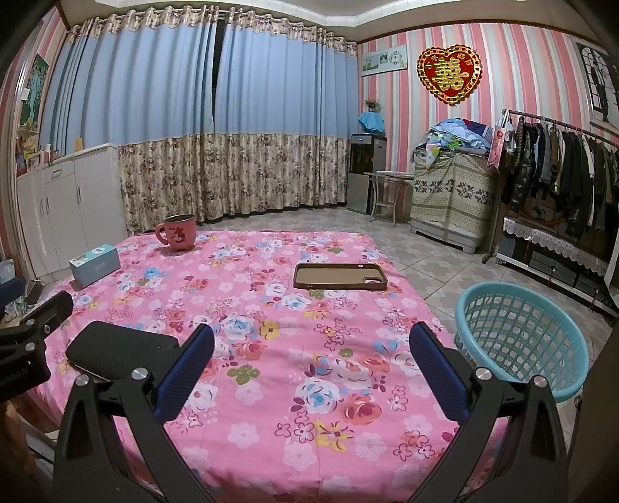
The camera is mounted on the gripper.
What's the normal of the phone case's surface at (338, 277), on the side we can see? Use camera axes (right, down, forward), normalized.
(0.03, -0.93, -0.38)
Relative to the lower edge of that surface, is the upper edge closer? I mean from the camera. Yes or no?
no
